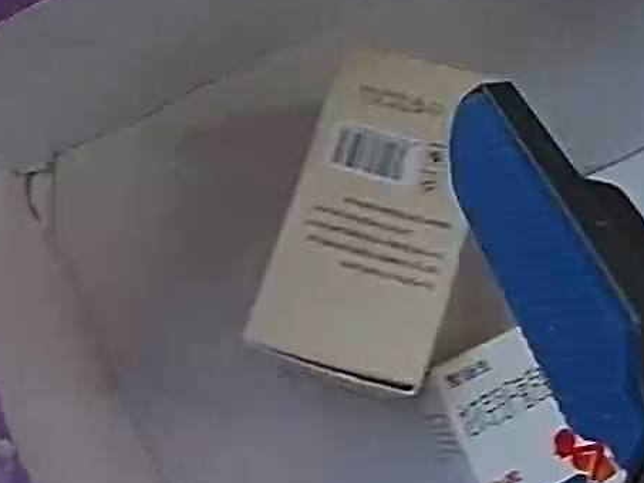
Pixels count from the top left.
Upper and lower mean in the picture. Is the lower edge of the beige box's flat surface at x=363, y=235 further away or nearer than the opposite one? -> nearer
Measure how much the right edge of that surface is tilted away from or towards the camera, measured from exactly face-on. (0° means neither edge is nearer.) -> 4 deg away from the camera
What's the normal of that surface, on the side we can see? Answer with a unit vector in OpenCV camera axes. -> (0.03, -0.21, -0.98)
